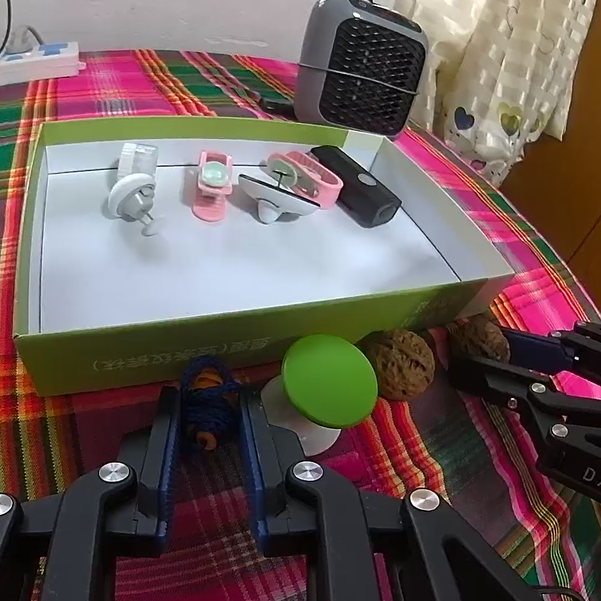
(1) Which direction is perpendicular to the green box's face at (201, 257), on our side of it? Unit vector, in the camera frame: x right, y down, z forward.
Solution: (0.34, -0.63, -0.70)
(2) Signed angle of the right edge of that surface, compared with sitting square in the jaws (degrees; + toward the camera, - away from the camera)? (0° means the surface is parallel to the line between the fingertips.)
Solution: -8
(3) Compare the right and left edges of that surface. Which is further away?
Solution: right
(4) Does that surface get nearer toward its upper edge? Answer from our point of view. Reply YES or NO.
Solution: NO
